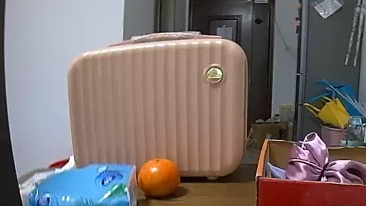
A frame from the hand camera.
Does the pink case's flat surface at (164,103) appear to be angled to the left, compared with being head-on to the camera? yes
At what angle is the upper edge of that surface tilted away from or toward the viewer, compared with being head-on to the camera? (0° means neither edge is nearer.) 5° toward
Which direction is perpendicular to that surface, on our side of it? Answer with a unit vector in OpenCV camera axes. x=-0.18, y=0.07, z=-0.98
